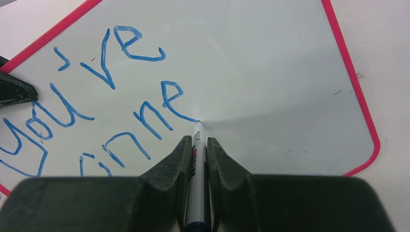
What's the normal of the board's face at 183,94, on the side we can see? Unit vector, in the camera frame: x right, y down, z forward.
(0.09, 0.41, -0.91)
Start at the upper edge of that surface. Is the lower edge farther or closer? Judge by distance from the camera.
farther
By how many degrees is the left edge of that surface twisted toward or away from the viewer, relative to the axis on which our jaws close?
4 deg toward
